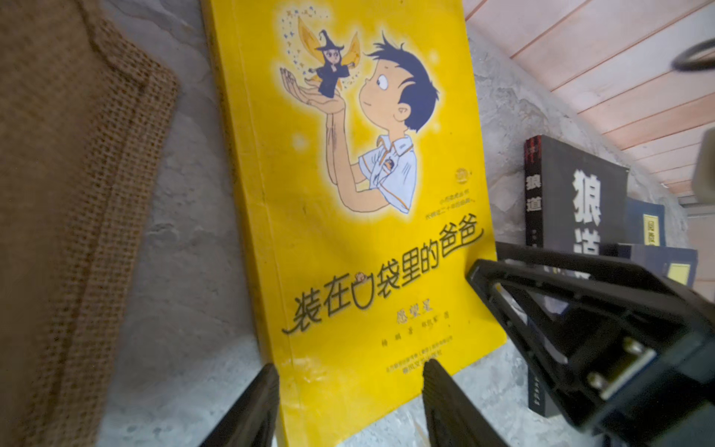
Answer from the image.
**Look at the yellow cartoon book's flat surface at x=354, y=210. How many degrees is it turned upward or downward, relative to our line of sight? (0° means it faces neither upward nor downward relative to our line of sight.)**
Upward by 6°.

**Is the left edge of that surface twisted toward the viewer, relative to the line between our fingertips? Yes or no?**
Yes.

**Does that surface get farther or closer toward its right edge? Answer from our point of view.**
Farther.

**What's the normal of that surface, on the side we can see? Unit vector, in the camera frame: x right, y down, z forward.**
(0.45, -0.04, -0.89)

